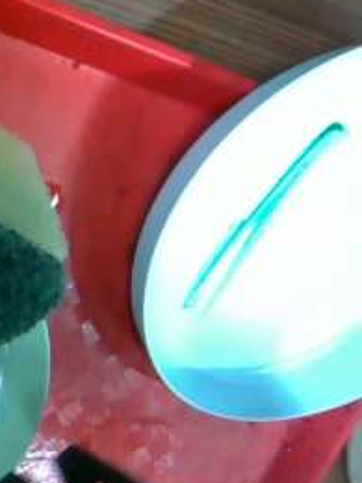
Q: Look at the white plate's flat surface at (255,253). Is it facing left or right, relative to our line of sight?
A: Right.
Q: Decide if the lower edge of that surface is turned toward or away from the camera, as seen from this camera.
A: Away.
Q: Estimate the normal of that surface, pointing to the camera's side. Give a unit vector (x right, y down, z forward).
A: (0.65, 0.44, -0.62)
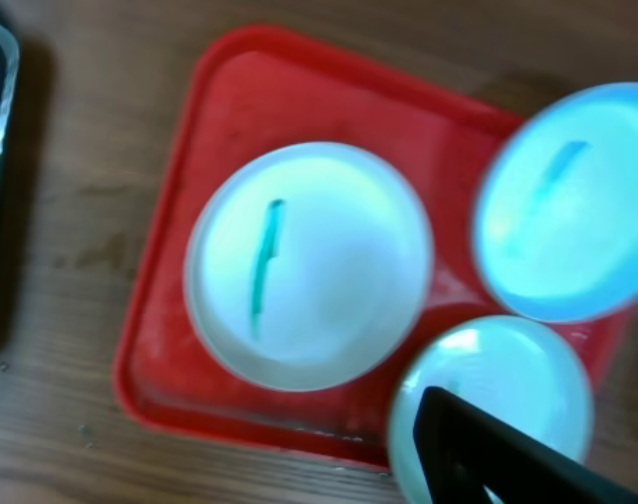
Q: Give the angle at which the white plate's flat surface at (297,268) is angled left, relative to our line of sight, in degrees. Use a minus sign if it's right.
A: -21
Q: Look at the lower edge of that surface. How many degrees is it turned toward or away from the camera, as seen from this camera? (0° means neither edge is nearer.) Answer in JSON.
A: {"direction": "away", "degrees": 14}
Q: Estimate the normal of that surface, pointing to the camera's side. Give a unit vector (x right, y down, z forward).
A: (0.39, 0.20, -0.90)
